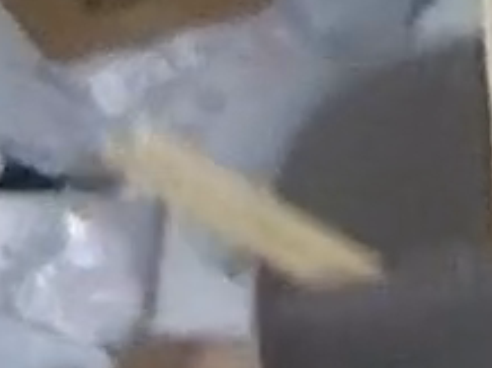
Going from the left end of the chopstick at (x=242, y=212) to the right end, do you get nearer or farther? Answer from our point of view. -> farther
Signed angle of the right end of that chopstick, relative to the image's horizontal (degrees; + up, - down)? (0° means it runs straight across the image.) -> -30
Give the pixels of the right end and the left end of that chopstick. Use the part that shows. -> (x=373, y=286) and (x=113, y=134)
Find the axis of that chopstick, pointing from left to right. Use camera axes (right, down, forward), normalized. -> x=0.82, y=0.49, z=0.29
